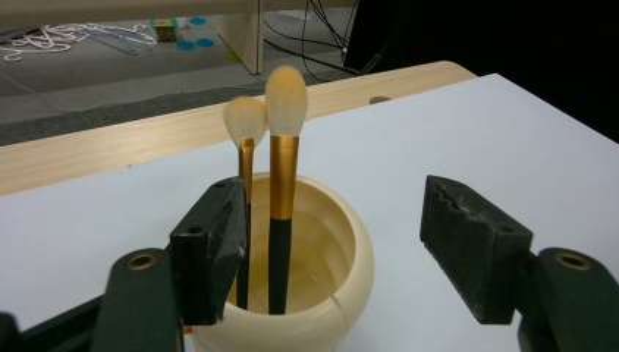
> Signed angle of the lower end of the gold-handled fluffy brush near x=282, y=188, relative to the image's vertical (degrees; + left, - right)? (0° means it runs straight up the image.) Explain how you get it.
Ends: lower x=277, y=313; upper x=288, y=66
Result: 3
